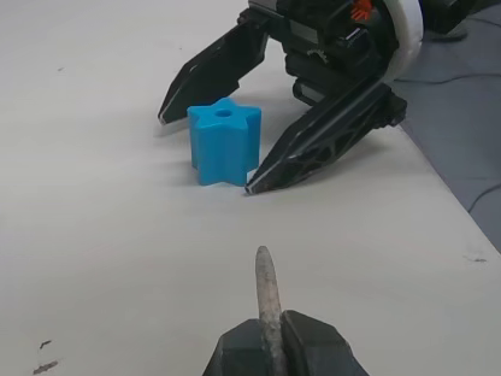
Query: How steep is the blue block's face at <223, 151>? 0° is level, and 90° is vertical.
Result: 84°
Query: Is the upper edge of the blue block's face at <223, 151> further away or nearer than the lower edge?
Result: nearer
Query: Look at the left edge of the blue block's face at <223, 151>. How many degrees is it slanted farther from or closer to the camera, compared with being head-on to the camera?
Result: farther by 4°
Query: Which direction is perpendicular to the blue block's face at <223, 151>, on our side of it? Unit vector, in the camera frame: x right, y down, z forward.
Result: (-0.02, 0.45, -0.89)
